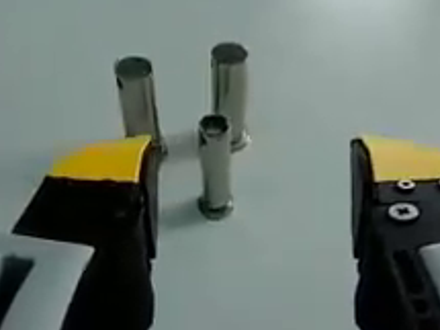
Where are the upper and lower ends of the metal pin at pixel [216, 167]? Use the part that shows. [214, 115] and [218, 218]
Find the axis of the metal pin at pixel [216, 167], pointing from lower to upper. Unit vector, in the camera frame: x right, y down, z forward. (-0.02, -0.66, -0.75)
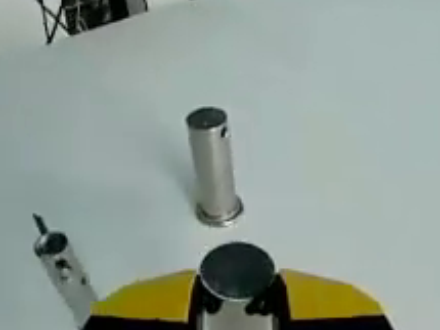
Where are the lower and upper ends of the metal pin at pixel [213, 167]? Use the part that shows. [221, 226] and [205, 107]
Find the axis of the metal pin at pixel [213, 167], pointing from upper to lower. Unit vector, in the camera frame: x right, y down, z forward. (0.09, 0.77, 0.63)
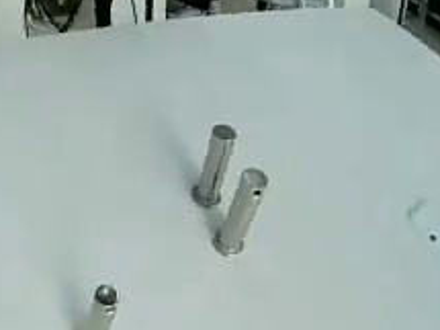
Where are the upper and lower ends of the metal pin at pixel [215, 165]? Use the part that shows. [226, 125] and [202, 205]
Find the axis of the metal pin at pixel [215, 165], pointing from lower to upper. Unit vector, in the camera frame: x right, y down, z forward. (0.26, -0.77, -0.58)
